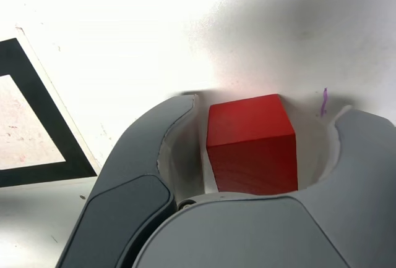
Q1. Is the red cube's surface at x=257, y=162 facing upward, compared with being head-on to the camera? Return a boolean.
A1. false

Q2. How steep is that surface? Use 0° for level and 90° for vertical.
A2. 6°

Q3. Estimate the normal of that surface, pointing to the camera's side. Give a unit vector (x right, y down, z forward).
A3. x=-0.07, y=0.49, z=-0.87

